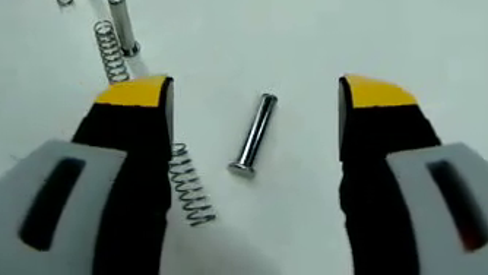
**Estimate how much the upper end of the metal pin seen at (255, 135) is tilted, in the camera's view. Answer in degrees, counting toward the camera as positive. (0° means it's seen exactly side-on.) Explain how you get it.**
Ends: upper (270, 94); lower (240, 175)
Axis, lower to upper (right, down, forward): x=0.31, y=-0.86, z=0.41
Result: -26

